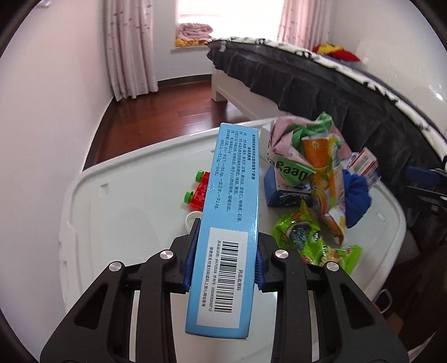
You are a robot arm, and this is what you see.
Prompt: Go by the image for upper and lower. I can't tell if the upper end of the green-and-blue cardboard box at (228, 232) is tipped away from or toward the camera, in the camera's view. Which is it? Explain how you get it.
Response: Ends: upper (238, 124); lower (216, 337)
Axis, lower to upper (right, down, forward): (0.11, -0.83, 0.54)
Result: away from the camera

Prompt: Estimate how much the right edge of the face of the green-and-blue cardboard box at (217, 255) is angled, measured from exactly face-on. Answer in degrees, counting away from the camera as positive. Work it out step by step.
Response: Normal (right, down, forward): (0.04, -0.55, -0.83)
Result: 0

